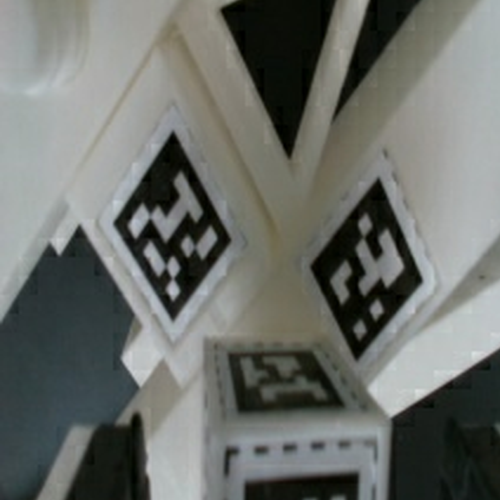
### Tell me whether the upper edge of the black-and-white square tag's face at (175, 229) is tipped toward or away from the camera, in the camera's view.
toward

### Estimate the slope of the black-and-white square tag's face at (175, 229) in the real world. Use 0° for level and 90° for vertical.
2°

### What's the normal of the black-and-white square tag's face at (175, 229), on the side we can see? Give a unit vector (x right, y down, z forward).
(-0.03, 0.40, -0.92)

